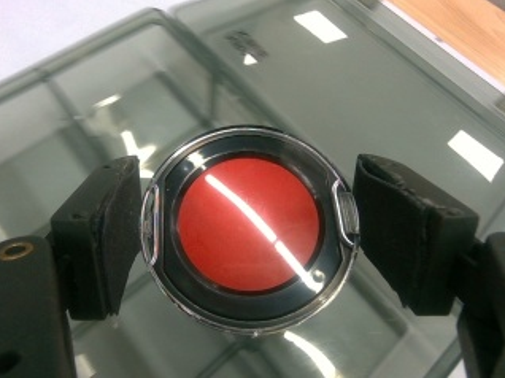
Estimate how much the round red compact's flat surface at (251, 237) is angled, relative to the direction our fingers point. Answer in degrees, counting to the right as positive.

-1

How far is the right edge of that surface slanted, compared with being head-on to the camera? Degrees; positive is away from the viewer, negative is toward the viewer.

5

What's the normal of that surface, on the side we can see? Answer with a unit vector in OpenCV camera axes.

x=0.08, y=-0.26, z=-0.96

